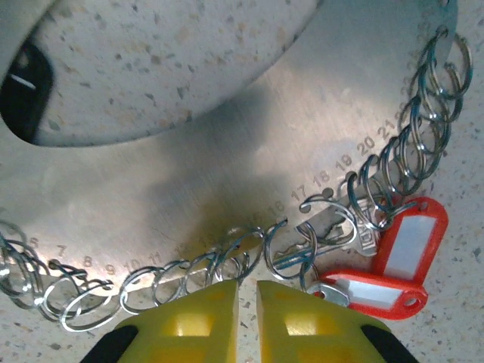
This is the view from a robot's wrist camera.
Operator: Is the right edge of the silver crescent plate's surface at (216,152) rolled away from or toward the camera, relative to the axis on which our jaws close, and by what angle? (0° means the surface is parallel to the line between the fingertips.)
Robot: away by 5°
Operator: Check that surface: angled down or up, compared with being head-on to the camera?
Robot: down
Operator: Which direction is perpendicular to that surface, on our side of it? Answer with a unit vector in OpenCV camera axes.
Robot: x=0.08, y=0.25, z=-0.96
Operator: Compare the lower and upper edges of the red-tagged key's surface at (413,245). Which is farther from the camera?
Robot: lower
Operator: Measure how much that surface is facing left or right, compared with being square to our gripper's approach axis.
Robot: 0°
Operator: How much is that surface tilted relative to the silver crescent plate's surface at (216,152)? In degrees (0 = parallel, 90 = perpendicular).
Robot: 6°
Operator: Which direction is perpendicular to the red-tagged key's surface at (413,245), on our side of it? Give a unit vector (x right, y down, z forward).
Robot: x=-0.01, y=0.21, z=-0.98
